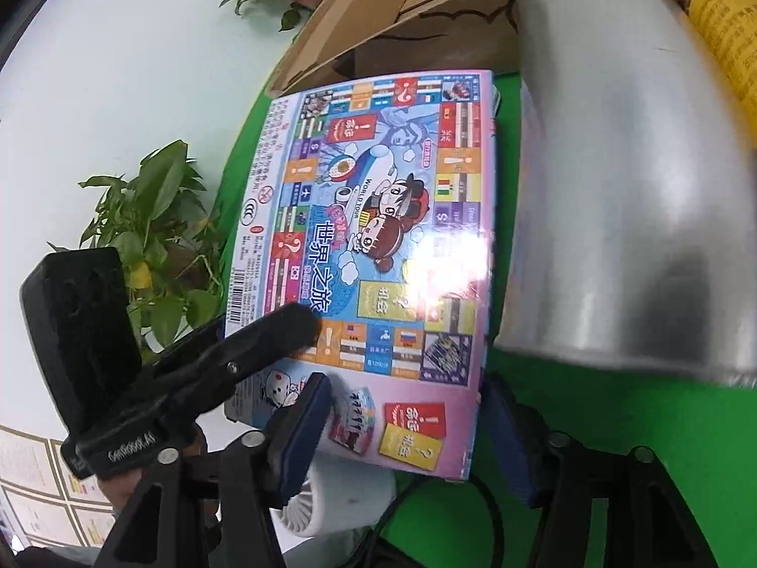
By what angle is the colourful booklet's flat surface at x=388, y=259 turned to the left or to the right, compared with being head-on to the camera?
Left by 19 degrees.
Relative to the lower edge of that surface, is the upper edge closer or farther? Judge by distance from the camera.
Farther.
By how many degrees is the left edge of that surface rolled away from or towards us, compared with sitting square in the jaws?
Away by 16 degrees.
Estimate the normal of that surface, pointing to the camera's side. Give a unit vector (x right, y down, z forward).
x=-0.35, y=-0.11, z=-0.93
